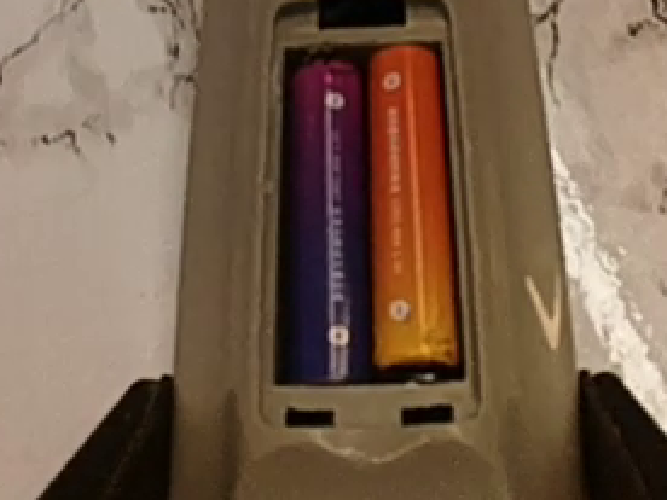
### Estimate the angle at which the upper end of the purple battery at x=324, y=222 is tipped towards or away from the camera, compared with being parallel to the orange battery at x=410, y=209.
2° towards the camera

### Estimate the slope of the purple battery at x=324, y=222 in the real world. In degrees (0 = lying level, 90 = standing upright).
1°

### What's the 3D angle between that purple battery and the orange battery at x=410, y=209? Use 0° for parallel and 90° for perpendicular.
2°

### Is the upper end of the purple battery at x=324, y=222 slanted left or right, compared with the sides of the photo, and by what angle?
0°

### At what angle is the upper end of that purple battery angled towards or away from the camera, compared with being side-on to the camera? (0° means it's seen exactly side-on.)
22° away from the camera

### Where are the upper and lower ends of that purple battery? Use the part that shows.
x=323, y=61 and x=326, y=383

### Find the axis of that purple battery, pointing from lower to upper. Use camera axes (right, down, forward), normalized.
[-0.01, -0.95, 0.32]

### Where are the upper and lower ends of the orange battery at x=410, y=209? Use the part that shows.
x=404, y=46 and x=414, y=372

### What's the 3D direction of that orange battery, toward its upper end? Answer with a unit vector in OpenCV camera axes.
[0.02, -0.94, 0.35]

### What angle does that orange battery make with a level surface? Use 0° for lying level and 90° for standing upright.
0°

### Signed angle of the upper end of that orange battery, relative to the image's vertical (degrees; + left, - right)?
2

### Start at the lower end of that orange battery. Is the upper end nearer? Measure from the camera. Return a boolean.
false

